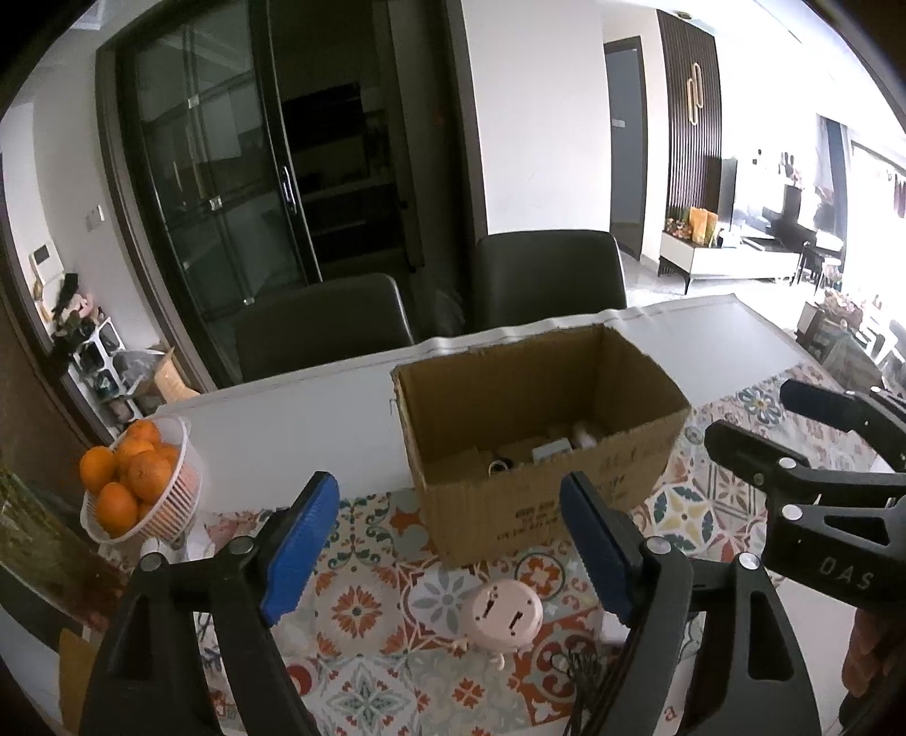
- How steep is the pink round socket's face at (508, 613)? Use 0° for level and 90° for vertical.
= 7°
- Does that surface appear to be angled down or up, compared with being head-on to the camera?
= Up
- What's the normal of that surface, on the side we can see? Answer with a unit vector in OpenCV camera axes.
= x=-0.01, y=-0.83, z=-0.56
